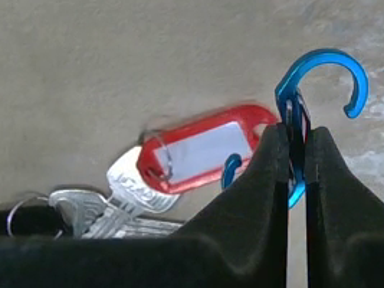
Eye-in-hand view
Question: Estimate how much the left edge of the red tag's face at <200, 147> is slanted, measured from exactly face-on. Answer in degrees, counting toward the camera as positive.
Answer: -7

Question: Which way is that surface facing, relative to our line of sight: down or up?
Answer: Down

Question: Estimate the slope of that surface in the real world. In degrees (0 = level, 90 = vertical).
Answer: 4 deg

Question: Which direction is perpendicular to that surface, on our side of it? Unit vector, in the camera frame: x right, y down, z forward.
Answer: (-0.13, 0.40, -0.91)

